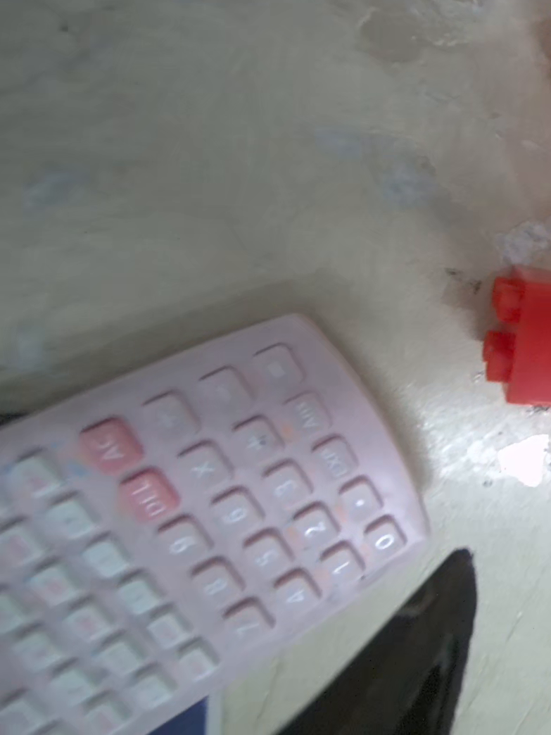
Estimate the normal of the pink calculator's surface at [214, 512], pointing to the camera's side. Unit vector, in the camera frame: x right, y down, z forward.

x=-0.18, y=0.28, z=-0.94

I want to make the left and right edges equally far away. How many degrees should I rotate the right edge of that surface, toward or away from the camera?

turn it 14° away from the camera

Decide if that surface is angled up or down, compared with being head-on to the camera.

down

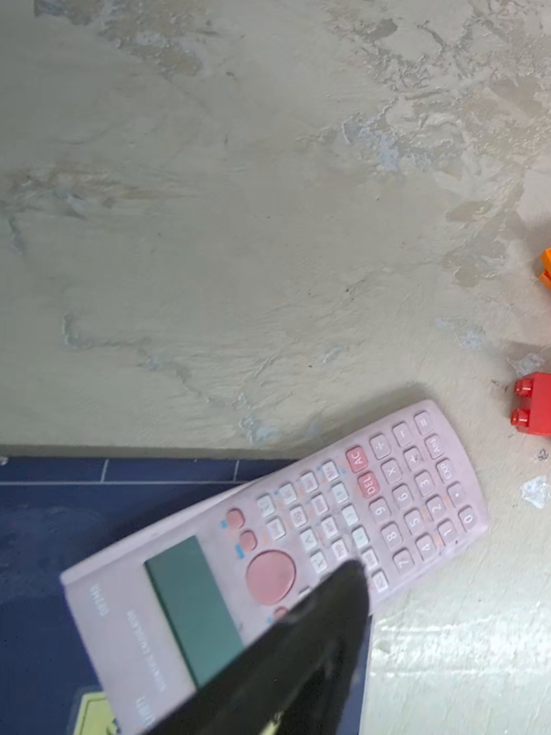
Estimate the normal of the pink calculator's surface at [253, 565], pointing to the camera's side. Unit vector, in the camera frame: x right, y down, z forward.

x=-0.21, y=-0.13, z=-0.97

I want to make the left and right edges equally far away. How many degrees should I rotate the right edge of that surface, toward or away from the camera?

turn it 13° away from the camera

